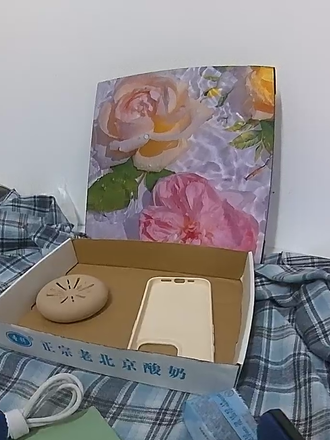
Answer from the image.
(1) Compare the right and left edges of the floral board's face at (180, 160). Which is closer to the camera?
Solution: right
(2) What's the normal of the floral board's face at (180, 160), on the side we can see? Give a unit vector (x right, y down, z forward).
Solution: [-0.45, -0.02, -0.90]
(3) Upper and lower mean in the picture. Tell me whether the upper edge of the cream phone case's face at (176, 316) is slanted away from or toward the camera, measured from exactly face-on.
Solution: away
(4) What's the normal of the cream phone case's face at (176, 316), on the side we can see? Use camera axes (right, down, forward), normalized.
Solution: [-0.03, -0.94, -0.34]
